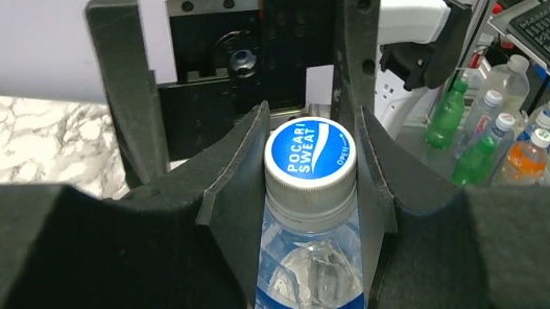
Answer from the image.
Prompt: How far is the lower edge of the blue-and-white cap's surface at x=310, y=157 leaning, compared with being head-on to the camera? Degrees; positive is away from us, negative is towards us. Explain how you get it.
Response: Normal (right, down, forward): (-0.07, -0.61, -0.79)
Result: -37

